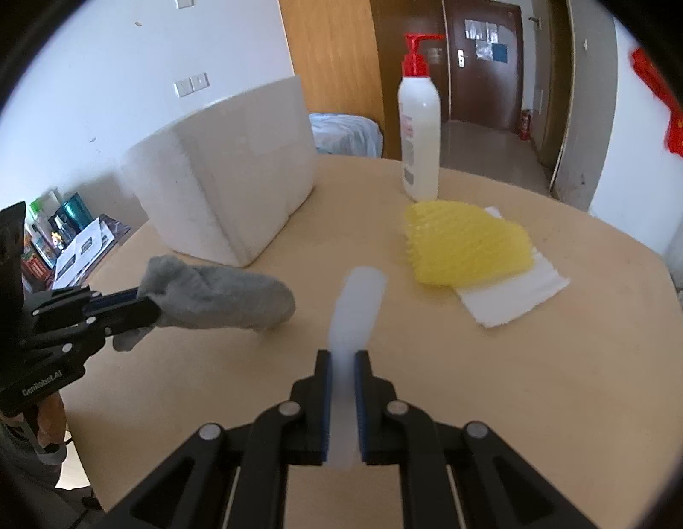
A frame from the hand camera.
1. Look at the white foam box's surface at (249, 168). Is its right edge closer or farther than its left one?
Farther.
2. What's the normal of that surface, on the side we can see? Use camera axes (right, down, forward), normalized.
[0.90, 0.21, -0.38]
